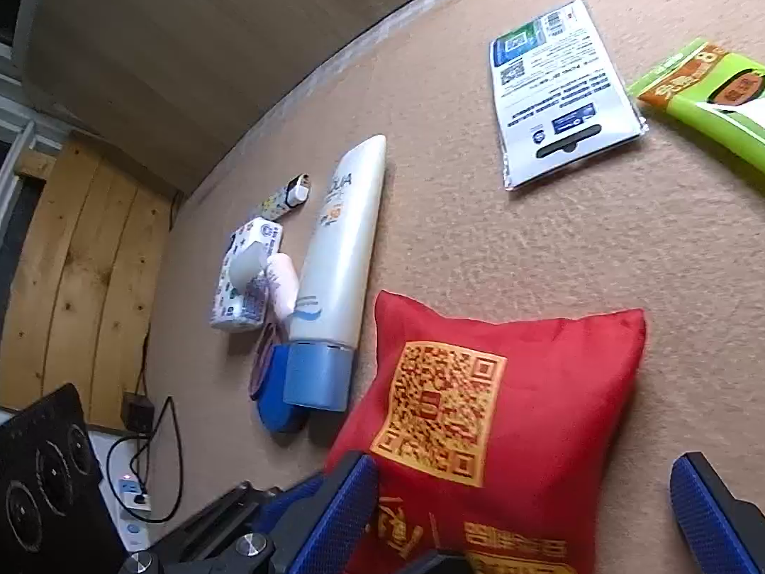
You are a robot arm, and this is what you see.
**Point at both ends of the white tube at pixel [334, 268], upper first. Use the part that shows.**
[371, 132] and [311, 407]

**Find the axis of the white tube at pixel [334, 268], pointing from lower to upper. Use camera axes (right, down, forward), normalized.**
[0.16, -0.93, 0.34]

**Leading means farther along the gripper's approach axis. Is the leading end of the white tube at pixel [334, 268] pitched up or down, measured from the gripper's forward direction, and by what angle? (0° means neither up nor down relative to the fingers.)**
up by 60°

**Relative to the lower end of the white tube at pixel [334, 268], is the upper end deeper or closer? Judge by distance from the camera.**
deeper

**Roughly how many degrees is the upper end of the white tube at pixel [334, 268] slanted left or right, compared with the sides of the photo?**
right by 12°

